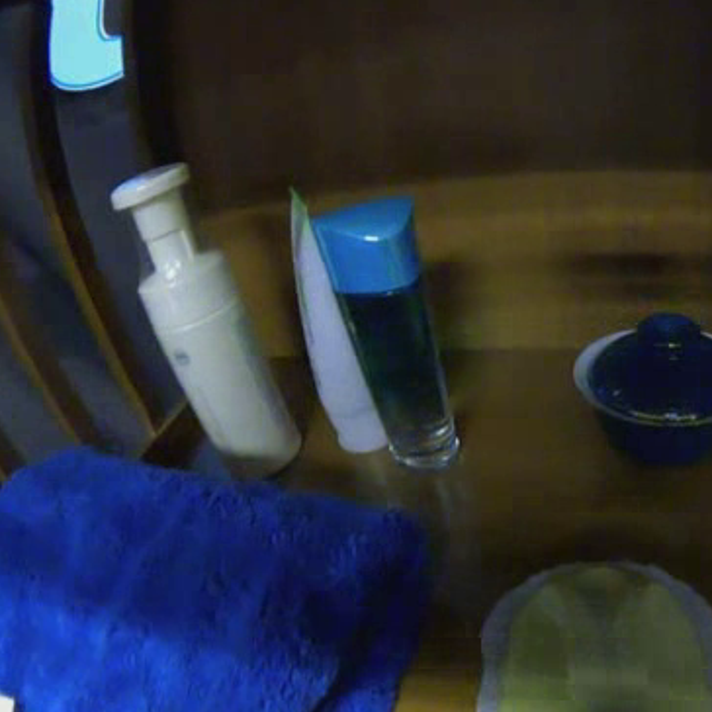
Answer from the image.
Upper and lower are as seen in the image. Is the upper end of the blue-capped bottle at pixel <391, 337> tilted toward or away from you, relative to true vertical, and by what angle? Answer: Toward me by 4 degrees.
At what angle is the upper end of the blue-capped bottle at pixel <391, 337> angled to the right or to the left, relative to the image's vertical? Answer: To the left by 16 degrees.
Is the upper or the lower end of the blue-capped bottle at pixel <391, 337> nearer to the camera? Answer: The upper end.
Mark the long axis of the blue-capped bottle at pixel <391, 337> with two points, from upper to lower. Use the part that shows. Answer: <357, 203> and <434, 470>
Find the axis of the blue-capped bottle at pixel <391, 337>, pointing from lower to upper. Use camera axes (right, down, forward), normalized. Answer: x=-0.27, y=-0.81, z=-0.53
